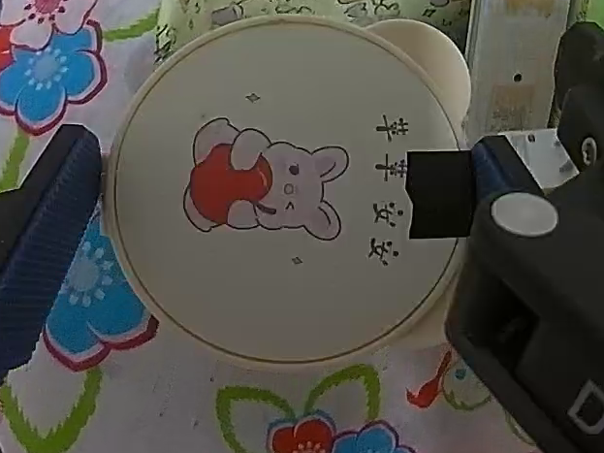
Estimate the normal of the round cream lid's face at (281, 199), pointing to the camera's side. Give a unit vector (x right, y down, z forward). [-0.03, -0.05, -1.00]
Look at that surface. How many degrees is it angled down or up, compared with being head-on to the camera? 6° up
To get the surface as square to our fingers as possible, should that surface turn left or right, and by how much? turn it 6° right
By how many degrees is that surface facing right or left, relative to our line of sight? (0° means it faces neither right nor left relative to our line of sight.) 3° left
